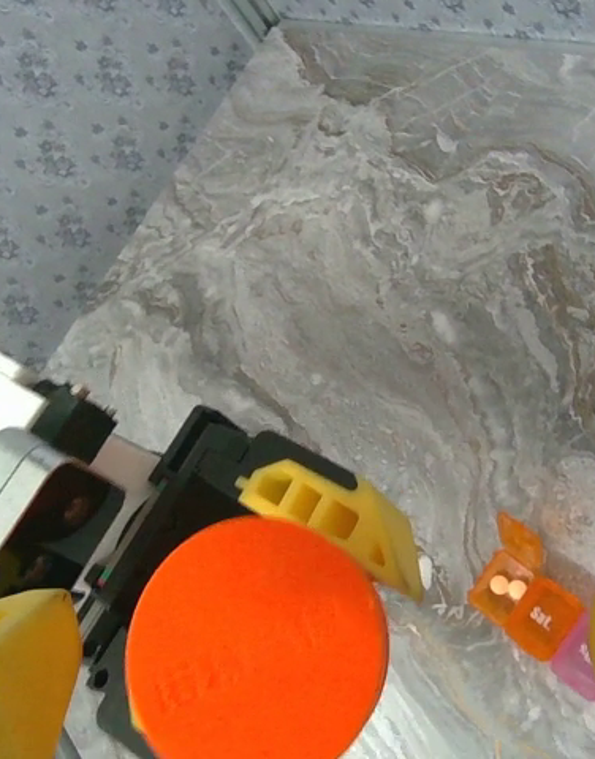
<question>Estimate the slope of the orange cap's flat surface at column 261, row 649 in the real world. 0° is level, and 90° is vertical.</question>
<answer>28 deg</answer>
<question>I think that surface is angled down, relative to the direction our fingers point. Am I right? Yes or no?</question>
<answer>No</answer>
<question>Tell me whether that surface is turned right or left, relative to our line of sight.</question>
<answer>Left</answer>
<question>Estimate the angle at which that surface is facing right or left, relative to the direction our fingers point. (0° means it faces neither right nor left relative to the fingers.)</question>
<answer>3 deg left</answer>
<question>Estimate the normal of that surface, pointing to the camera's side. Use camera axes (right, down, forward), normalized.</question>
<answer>[-0.09, -0.35, -0.93]</answer>
